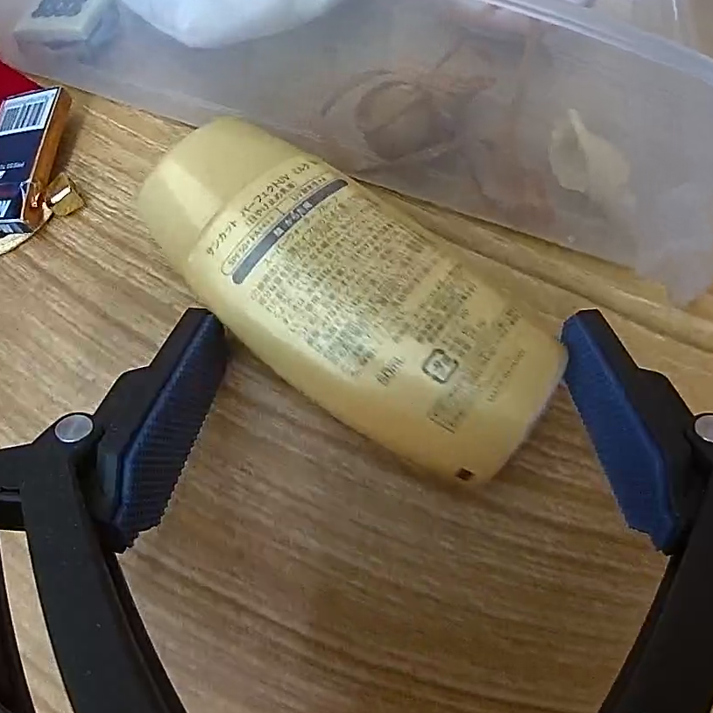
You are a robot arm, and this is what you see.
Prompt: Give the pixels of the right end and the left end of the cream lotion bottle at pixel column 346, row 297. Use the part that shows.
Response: column 533, row 430 and column 168, row 151

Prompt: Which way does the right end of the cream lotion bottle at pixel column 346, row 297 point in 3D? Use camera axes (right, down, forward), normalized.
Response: (0.78, 0.61, -0.16)

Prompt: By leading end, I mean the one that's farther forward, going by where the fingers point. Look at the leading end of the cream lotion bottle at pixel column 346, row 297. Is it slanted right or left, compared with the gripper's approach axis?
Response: Left

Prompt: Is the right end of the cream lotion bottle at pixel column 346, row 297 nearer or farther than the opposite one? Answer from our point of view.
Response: Nearer

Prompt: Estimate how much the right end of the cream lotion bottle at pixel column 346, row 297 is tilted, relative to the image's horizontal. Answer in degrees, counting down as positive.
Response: 37

